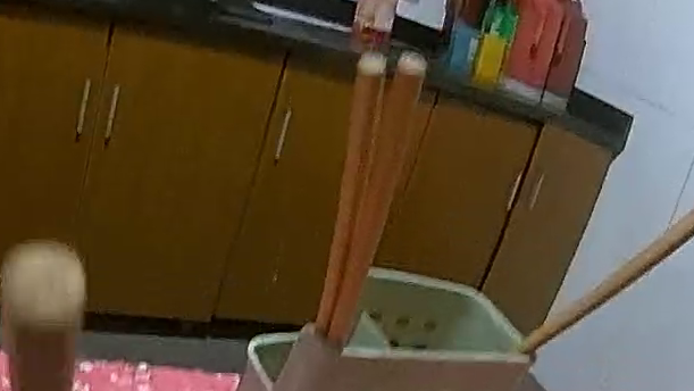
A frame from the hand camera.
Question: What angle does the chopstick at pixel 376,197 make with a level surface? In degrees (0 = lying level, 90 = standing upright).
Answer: 62°

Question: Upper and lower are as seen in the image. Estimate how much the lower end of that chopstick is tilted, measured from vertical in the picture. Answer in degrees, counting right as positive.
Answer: -15

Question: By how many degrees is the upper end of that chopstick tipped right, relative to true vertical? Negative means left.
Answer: -4

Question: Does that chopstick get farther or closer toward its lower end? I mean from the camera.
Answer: Farther

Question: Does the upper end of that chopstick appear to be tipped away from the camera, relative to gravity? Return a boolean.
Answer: False

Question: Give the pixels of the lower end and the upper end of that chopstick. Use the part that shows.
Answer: 332,342 and 411,51

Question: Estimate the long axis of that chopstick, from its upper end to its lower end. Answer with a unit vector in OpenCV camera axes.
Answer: (-0.18, 0.71, 0.69)

